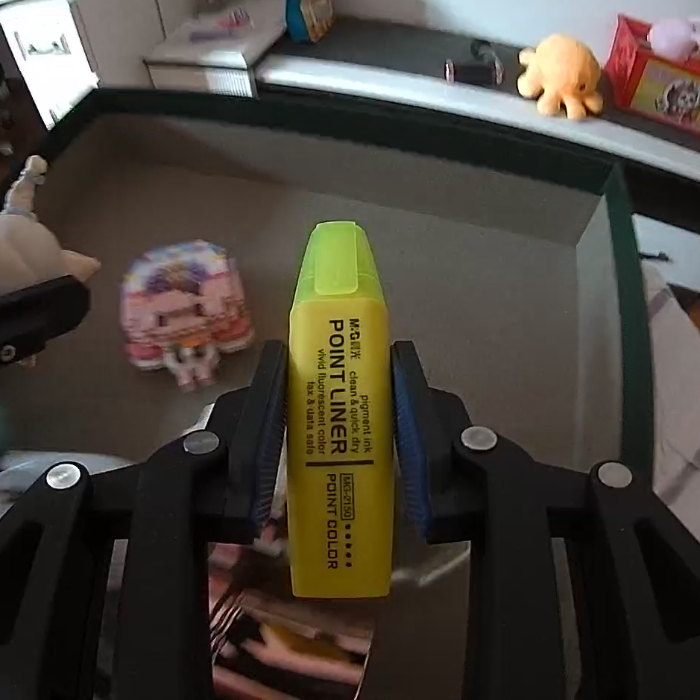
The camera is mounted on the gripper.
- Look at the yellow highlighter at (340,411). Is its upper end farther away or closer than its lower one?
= farther away
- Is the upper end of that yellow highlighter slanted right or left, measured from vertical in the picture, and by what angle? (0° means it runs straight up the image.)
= 0 degrees
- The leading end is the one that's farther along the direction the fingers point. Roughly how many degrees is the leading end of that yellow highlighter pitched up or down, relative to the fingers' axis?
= 42 degrees up
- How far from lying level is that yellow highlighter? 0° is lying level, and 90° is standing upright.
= 6 degrees
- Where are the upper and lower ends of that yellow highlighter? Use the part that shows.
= (339,221) and (341,598)
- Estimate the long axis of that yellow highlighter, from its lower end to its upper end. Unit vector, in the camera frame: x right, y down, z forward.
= (-0.02, -0.94, 0.34)
